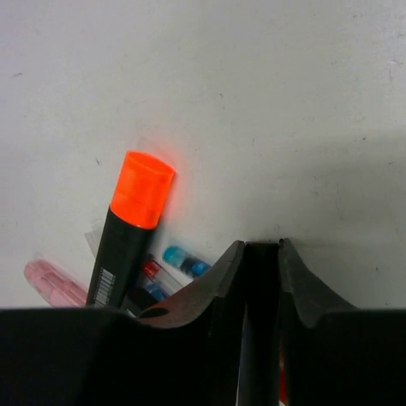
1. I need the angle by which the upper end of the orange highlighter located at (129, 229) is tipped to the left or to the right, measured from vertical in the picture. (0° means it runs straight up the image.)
17 degrees to the right
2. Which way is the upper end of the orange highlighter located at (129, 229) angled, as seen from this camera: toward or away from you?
toward me
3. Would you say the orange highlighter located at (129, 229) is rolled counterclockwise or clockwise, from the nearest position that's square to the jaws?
clockwise
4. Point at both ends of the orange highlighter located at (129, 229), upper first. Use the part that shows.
(152, 155) and (104, 308)
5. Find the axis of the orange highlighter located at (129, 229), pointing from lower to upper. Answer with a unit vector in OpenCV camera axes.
(0.33, -0.85, -0.41)
